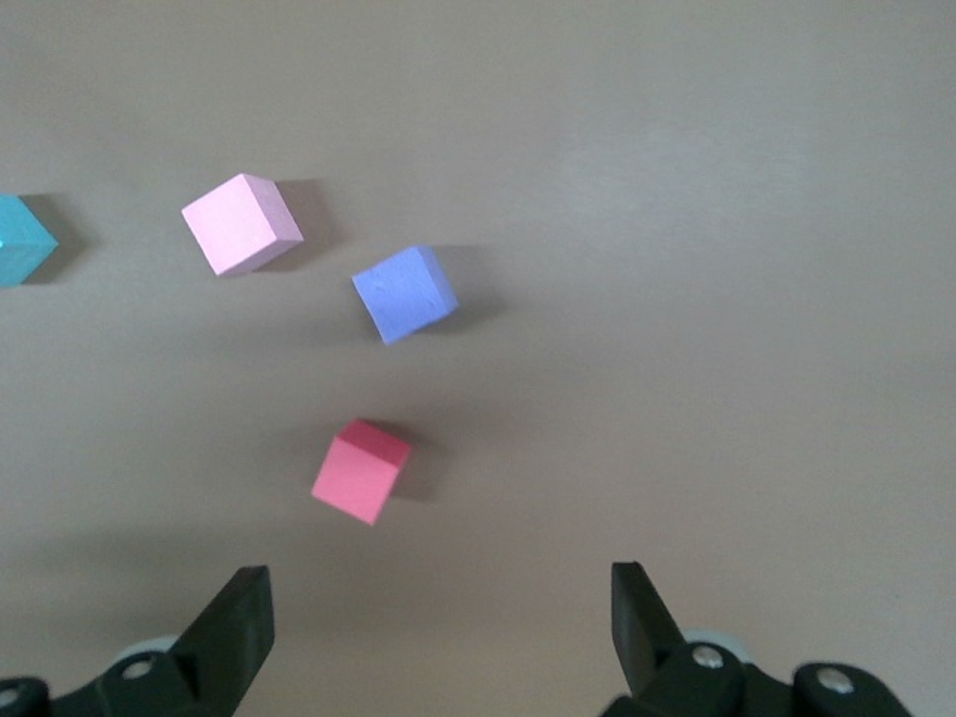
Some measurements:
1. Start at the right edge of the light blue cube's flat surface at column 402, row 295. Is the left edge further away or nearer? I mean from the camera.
further away
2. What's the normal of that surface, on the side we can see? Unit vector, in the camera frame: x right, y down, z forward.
x=-0.13, y=0.19, z=-0.97
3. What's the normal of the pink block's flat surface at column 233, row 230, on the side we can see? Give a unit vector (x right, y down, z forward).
x=-0.11, y=0.17, z=-0.98
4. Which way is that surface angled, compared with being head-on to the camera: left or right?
left
